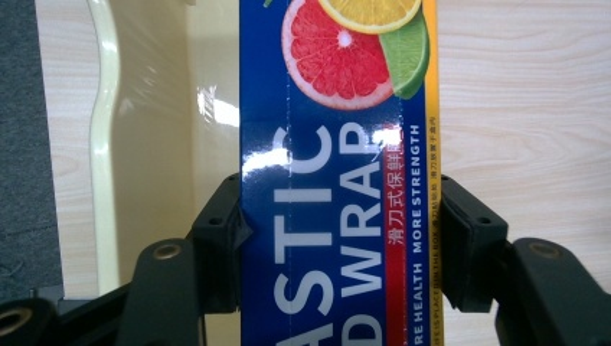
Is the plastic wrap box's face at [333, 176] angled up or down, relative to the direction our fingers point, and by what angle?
up by 20°

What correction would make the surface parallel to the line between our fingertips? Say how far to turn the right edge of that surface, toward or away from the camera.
turn it toward the camera by 2°

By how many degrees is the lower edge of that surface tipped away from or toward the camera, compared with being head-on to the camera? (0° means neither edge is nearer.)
toward by 2°

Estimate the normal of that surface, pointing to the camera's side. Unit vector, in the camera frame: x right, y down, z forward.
(0.04, -0.04, -1.00)

